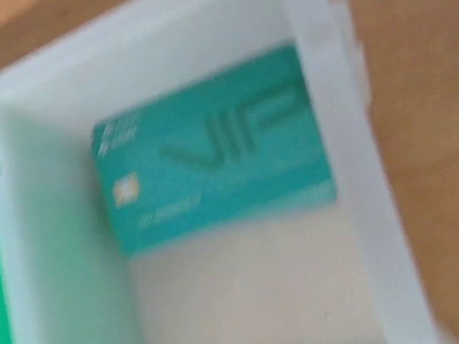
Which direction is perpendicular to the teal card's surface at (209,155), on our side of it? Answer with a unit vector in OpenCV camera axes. (-0.27, -0.13, -0.95)
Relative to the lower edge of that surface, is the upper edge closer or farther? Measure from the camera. farther
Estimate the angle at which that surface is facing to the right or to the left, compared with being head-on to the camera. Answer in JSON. {"direction": "left", "degrees": 18}
